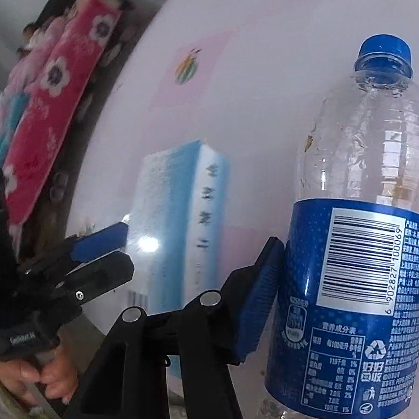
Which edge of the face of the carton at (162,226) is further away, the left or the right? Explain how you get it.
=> Normal (right, down, forward): x=-0.62, y=-0.25, z=-0.74
Result: left
